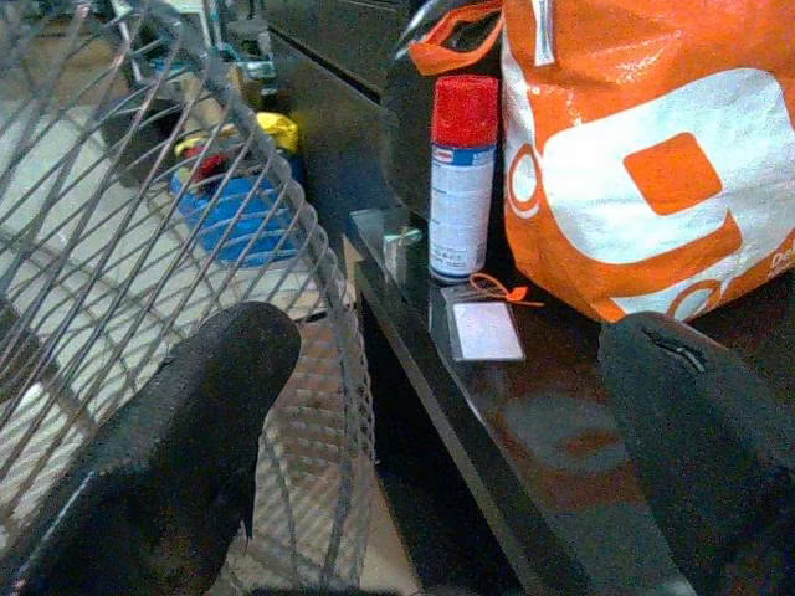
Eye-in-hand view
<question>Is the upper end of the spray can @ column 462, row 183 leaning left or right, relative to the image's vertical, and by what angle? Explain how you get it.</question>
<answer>Ends: upper column 468, row 75; lower column 456, row 283
Result: 3° right</answer>
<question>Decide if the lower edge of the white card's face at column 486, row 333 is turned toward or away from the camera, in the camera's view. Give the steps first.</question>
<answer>Normal (right, down, forward): [-0.03, -0.79, -0.61]
Result: toward</answer>
